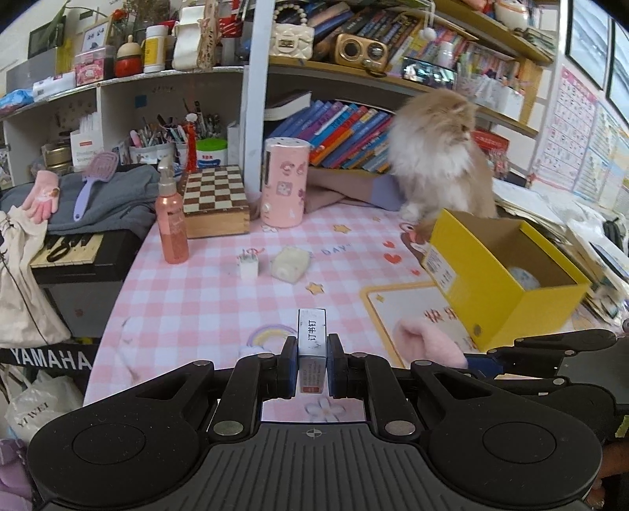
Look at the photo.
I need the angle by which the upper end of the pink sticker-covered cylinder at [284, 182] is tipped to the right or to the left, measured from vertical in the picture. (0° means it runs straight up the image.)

to the right by 5°

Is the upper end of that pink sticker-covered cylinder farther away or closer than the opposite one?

closer

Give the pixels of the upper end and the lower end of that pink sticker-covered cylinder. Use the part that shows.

[288, 137] and [281, 227]

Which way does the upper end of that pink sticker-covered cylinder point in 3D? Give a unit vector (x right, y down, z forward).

[0.11, -0.84, -0.53]

